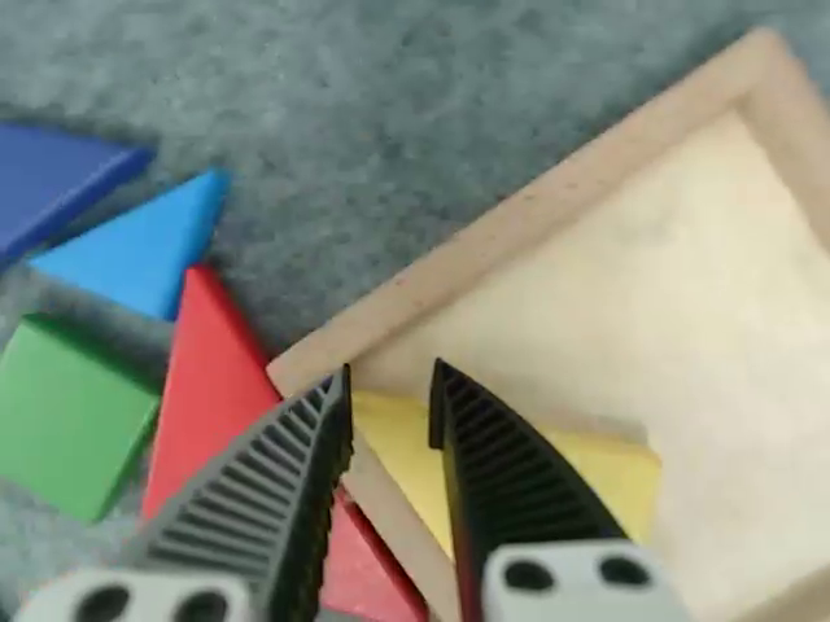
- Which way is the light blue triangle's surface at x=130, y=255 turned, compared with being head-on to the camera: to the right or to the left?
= To the left
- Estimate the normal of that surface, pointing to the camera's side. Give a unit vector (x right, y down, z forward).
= (-0.09, 0.06, -0.99)
